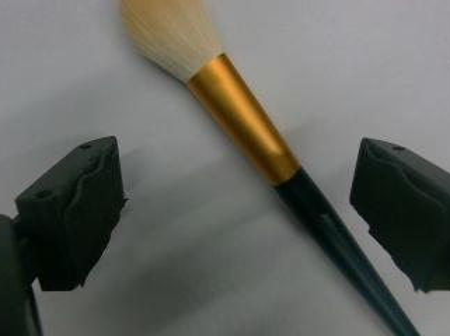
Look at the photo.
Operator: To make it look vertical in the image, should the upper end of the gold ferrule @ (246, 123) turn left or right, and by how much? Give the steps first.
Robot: Ends: upper (202, 67); lower (289, 179)
Result: turn it right by 38 degrees
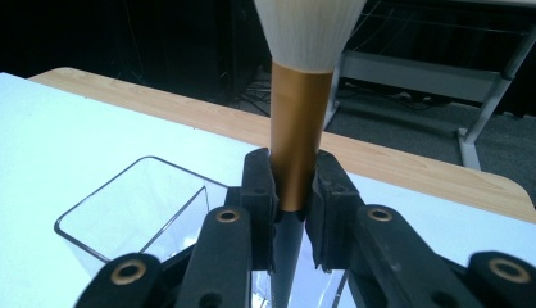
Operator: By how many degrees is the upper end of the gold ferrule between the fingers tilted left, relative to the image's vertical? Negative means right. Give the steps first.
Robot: Ends: upper (304, 64); lower (287, 211)
Result: -7
